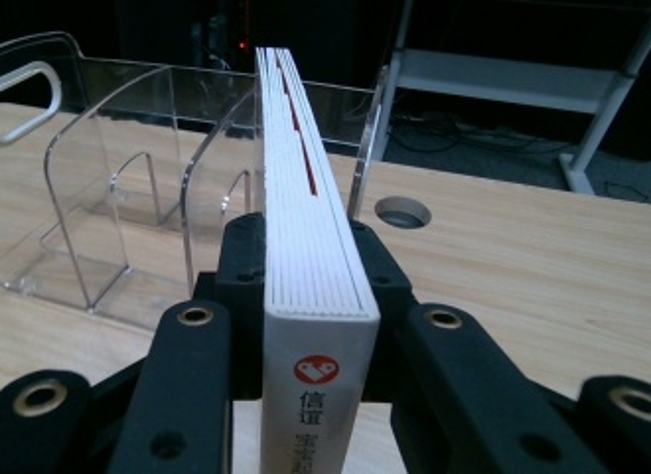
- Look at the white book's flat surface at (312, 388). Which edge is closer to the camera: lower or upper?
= upper
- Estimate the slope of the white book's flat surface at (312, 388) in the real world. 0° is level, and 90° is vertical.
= 81°
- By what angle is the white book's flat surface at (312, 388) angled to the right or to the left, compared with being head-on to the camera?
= right by 6°
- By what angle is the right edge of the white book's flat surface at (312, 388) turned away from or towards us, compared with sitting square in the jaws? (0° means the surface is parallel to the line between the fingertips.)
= towards by 1°
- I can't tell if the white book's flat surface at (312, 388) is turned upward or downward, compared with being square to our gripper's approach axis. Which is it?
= down
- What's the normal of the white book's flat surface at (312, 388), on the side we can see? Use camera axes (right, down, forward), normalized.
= (0.11, 0.50, -0.86)
